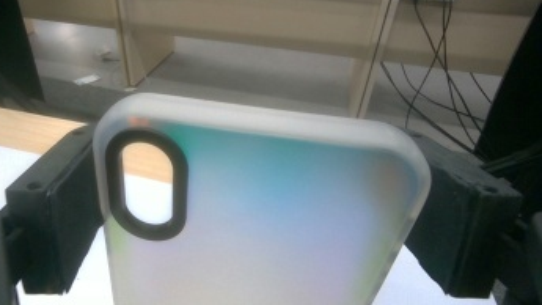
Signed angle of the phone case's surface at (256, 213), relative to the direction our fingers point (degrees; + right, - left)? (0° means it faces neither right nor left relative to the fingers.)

-6

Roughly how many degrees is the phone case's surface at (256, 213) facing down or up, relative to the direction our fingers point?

7 deg down.

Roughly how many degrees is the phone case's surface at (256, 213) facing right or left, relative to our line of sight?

0 deg.

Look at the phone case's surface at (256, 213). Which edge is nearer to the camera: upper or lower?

Upper.

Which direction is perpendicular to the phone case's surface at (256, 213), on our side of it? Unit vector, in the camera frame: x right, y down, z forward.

x=0.05, y=0.51, z=-0.86

